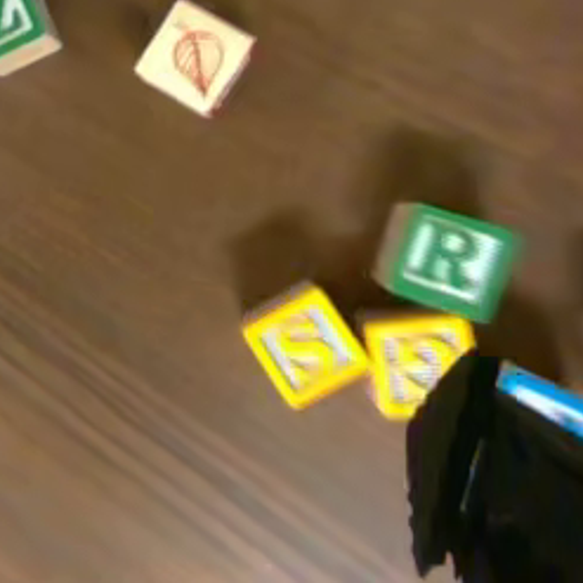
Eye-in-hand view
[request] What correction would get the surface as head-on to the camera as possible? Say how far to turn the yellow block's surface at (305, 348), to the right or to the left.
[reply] Turn it 3 degrees left
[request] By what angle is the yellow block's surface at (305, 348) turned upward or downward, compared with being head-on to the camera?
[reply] 12 degrees down
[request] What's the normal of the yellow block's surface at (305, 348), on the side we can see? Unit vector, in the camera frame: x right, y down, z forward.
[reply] x=0.05, y=0.15, z=-0.99
